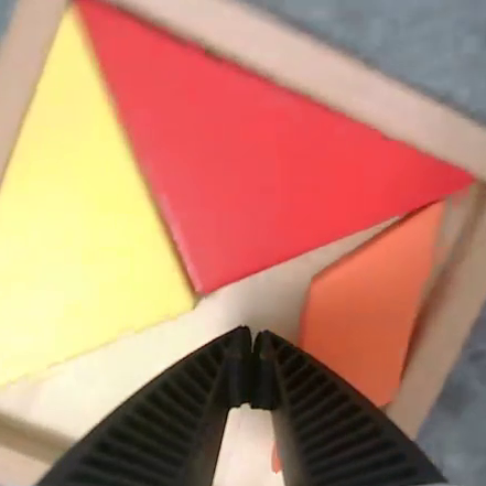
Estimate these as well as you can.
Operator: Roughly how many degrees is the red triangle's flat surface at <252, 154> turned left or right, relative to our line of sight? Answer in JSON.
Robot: {"direction": "left", "degrees": 1}
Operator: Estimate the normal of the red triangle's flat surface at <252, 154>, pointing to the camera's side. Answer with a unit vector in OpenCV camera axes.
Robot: x=-0.04, y=0.11, z=-0.99
